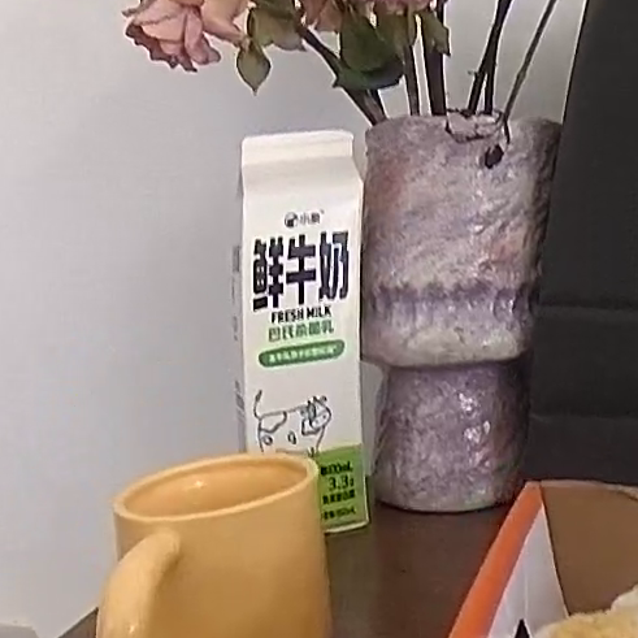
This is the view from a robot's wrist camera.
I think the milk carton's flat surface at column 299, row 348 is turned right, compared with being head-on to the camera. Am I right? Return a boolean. true
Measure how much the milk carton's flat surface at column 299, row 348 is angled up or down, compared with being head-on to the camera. 5° down
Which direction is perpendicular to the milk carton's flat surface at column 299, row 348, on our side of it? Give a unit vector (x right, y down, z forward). x=0.18, y=0.07, z=-0.98
